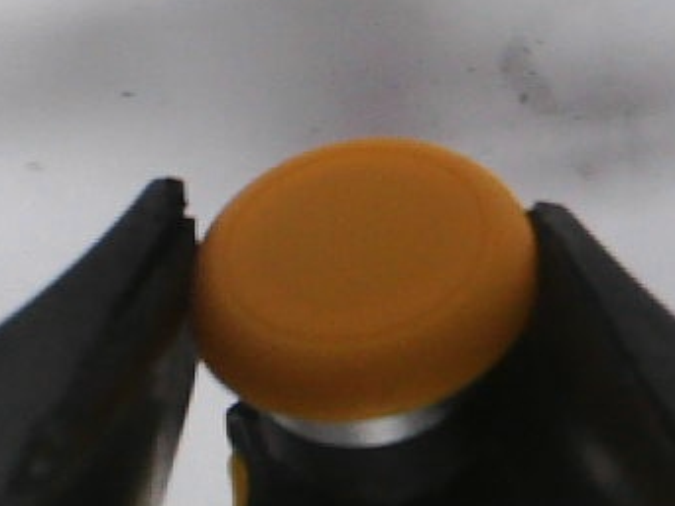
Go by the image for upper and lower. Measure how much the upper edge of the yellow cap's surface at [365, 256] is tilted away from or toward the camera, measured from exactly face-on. Away by 41°
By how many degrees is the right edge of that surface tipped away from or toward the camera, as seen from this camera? Toward by 6°
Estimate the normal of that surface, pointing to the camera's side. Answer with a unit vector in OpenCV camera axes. x=-0.09, y=-0.66, z=-0.75
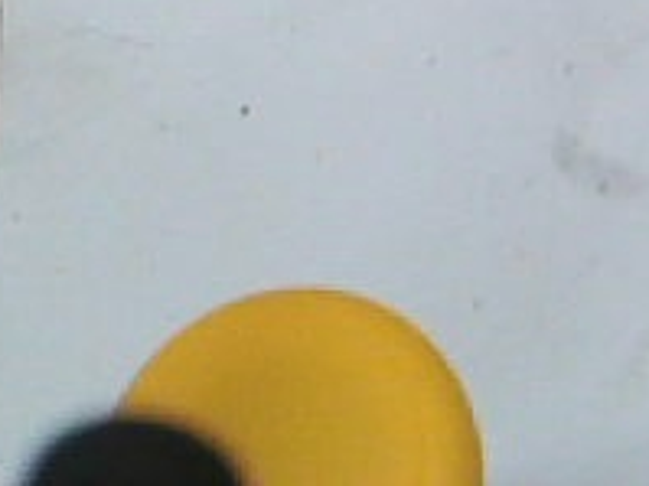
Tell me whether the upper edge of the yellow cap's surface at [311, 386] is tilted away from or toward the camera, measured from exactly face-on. Away
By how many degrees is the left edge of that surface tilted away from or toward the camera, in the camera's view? Away by 2°
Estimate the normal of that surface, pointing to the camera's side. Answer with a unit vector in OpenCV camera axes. x=-0.03, y=-0.48, z=-0.87
